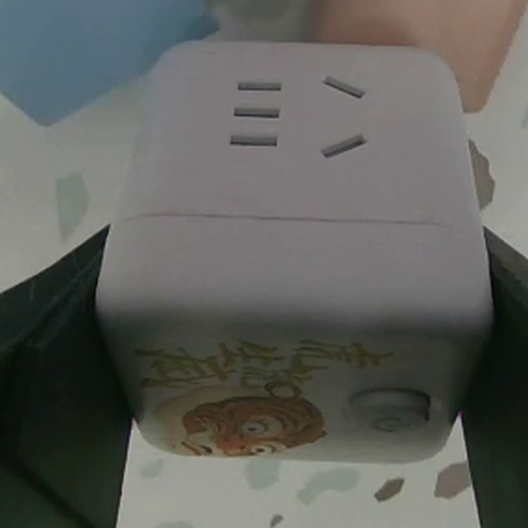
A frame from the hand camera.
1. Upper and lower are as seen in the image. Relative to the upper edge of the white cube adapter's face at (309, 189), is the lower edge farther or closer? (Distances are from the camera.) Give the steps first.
Normal (right, down, forward): x=-0.01, y=-0.51, z=-0.86
Result: closer
